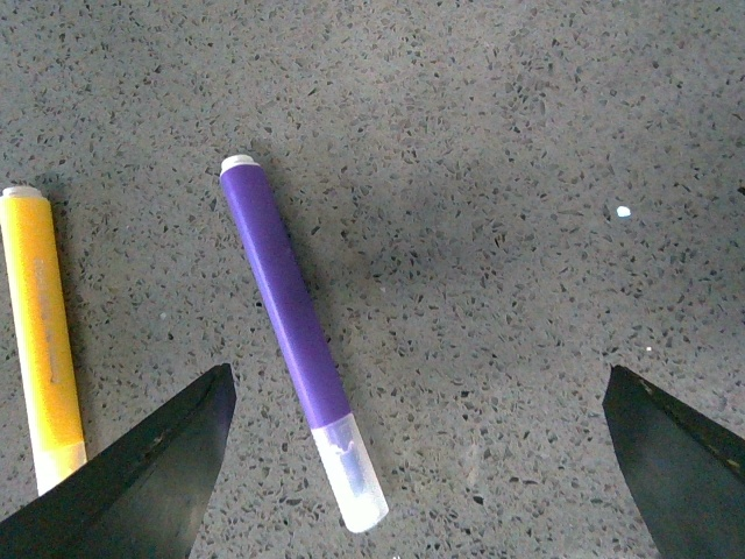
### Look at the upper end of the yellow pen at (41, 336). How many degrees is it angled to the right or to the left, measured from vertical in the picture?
8° left

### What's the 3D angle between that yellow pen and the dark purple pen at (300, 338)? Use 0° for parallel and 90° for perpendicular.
9°

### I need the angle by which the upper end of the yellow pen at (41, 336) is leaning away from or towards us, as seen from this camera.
7° away

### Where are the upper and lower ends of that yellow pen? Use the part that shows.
(20, 186) and (63, 487)

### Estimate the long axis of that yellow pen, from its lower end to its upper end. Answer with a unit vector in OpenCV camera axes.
x=-0.21, y=-0.97, z=0.12

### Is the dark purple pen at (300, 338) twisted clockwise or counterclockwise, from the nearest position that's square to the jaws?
CCW

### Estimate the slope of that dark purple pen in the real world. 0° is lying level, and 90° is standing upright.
2°

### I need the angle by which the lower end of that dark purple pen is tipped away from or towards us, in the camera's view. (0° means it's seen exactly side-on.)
3° towards

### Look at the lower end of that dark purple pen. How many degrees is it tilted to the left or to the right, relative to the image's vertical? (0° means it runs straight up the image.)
21° right

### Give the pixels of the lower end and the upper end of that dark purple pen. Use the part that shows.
(372, 527) and (232, 156)

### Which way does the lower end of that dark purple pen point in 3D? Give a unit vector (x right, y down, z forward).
x=0.37, y=0.92, z=-0.10

